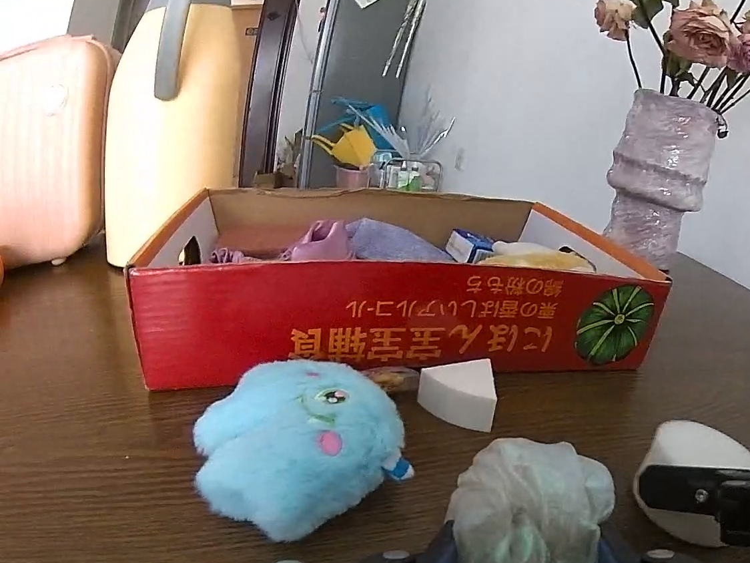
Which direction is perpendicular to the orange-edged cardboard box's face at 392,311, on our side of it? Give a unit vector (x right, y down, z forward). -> [0.14, 0.40, -0.91]
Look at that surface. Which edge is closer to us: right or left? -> the left edge
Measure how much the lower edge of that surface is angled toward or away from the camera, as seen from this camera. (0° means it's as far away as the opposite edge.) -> away from the camera by 27 degrees
